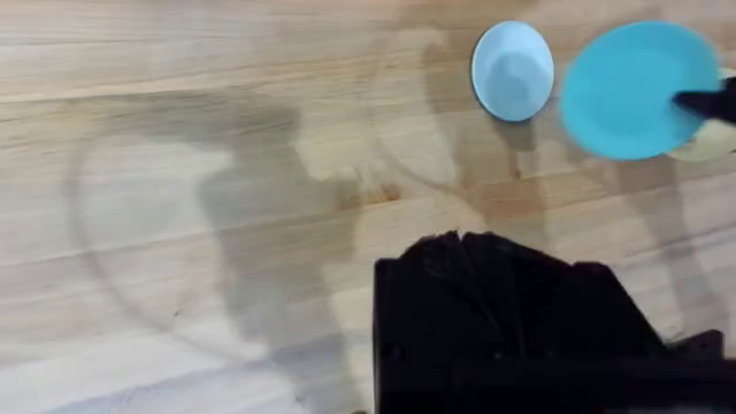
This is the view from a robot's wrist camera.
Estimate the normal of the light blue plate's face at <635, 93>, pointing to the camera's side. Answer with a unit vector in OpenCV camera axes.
[-0.38, 0.33, -0.87]

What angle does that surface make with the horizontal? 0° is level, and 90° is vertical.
43 deg

